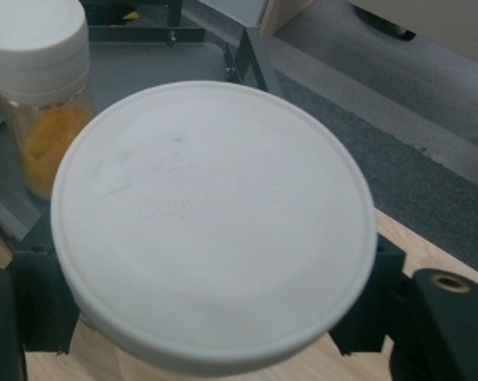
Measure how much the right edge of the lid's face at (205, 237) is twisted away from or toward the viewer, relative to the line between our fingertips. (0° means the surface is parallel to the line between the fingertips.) 0°
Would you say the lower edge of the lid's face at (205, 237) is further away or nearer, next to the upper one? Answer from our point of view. nearer
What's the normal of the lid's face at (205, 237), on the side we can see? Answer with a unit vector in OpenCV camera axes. (0.19, -0.50, -0.85)
